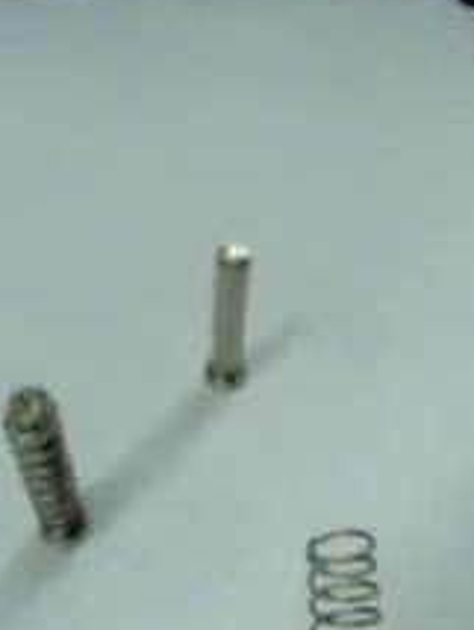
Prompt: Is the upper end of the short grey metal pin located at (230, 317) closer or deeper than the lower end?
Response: closer

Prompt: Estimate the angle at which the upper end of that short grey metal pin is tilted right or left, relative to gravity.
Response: left by 1°

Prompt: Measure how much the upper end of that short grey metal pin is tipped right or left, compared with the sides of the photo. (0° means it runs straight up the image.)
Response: right by 4°

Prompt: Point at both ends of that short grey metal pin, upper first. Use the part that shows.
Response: (235, 245) and (226, 390)

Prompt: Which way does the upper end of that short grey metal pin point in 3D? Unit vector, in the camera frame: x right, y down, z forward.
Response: [0.05, -0.77, -0.64]

